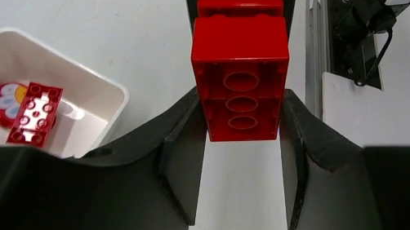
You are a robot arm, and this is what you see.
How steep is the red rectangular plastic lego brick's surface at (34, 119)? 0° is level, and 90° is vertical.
8°
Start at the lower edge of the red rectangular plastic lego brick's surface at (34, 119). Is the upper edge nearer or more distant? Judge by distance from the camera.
More distant
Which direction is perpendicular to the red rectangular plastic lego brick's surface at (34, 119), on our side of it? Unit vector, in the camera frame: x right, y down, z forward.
x=0.33, y=-0.22, z=-0.92
